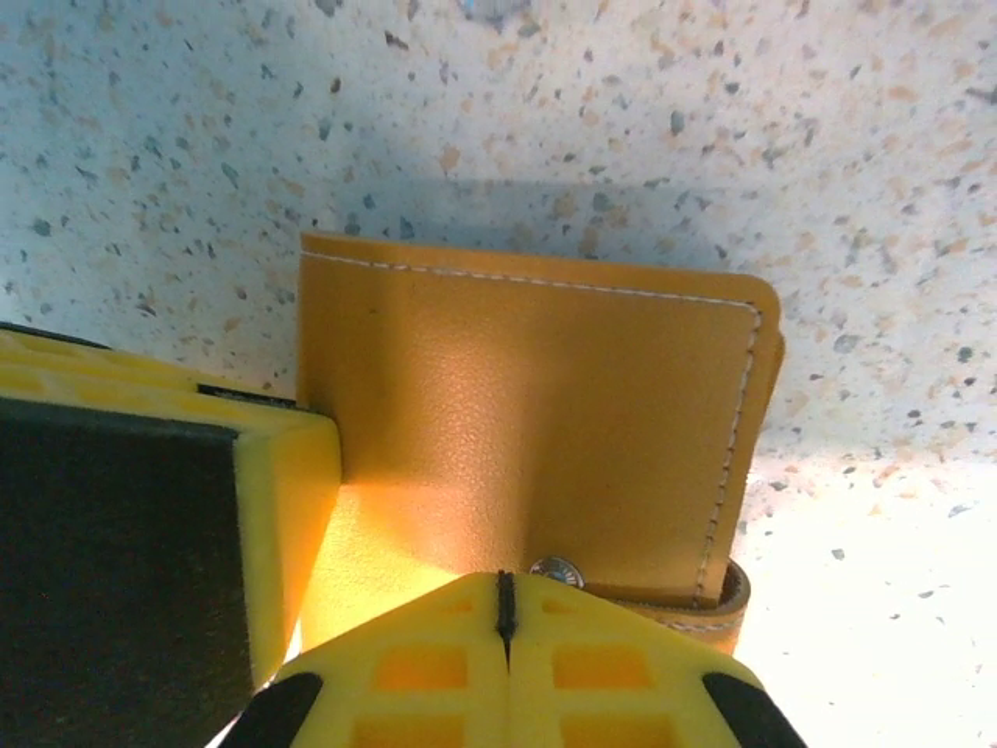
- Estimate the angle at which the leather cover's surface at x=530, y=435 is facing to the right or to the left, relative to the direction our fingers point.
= left by 11 deg
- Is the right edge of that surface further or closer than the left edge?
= closer
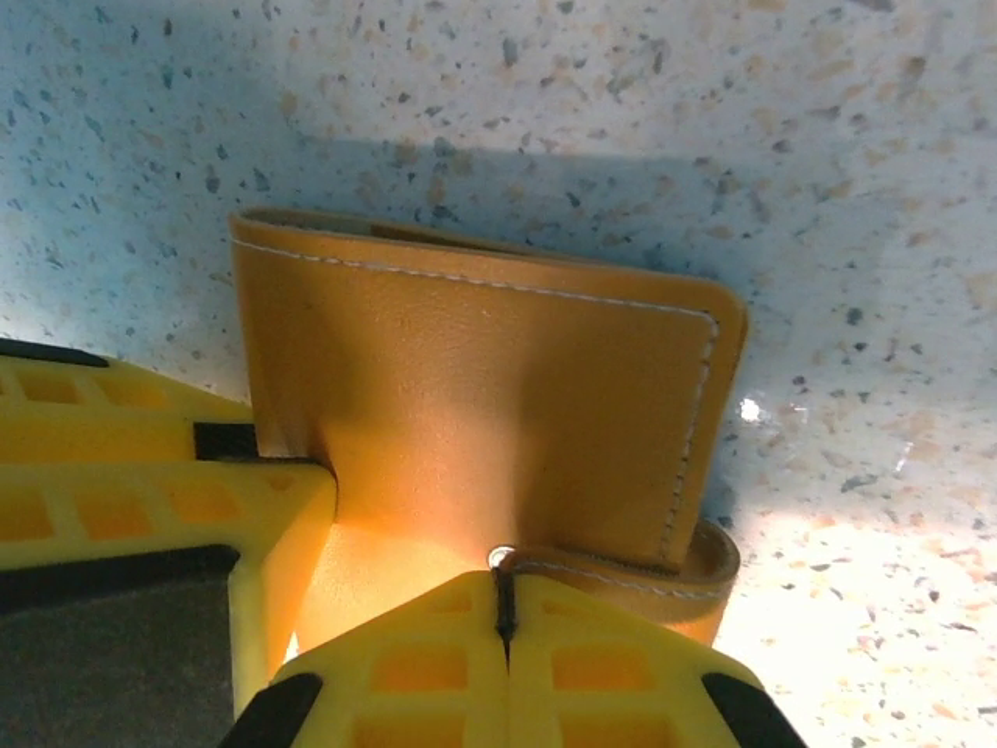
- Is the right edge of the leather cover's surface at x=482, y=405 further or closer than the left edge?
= closer
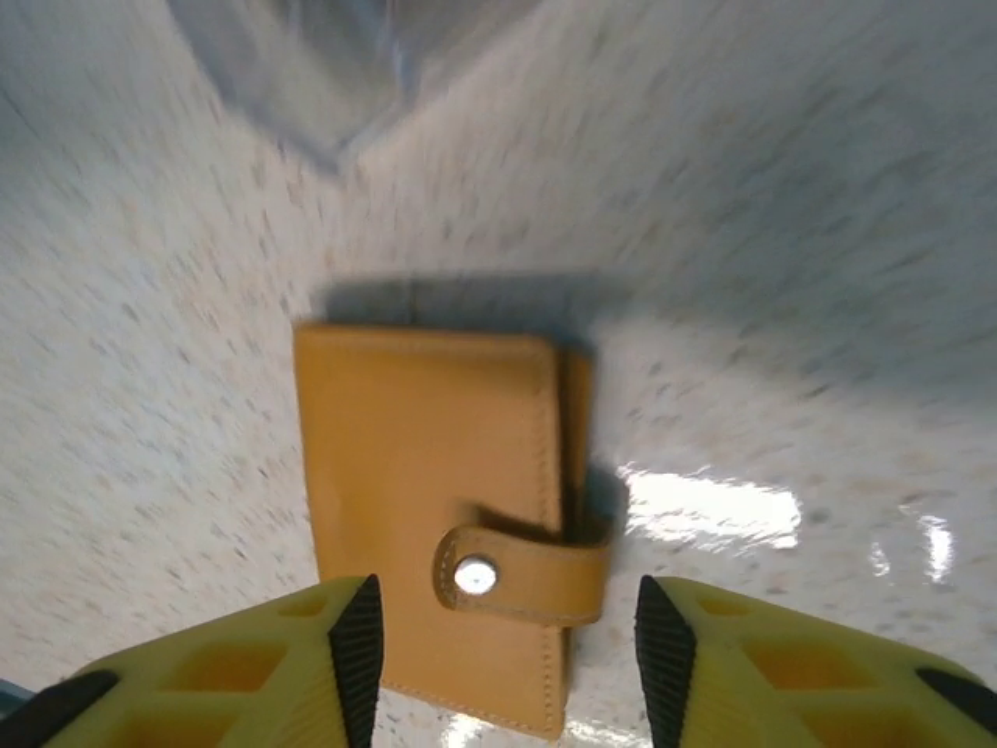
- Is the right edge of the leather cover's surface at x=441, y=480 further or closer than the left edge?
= closer
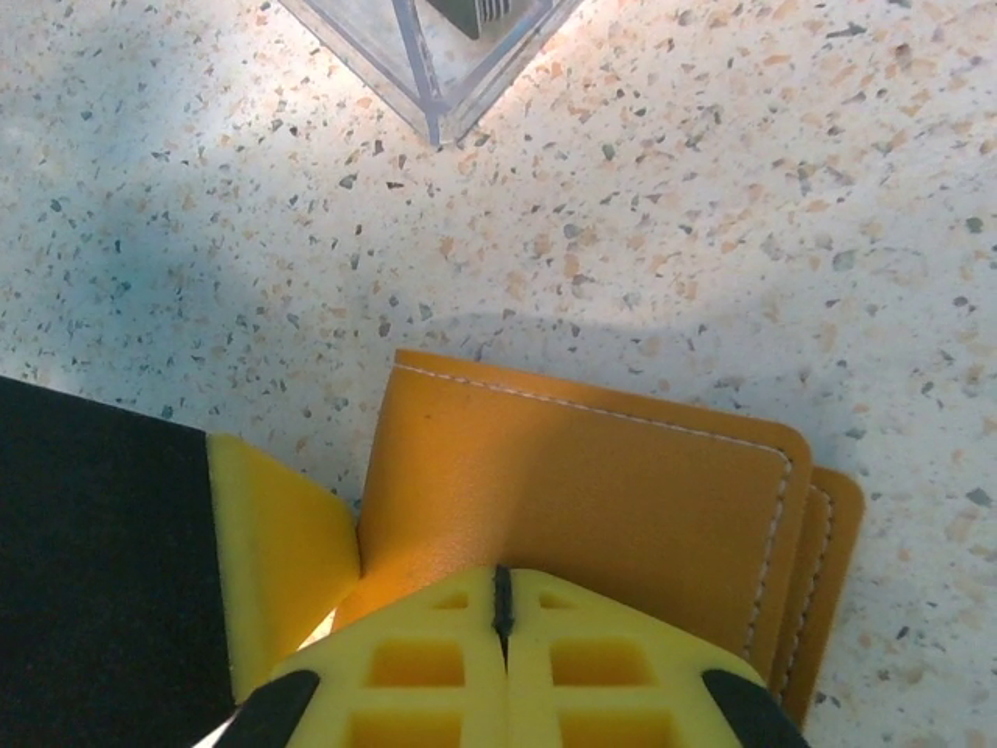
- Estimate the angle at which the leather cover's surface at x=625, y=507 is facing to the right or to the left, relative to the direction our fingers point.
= left by 19 deg
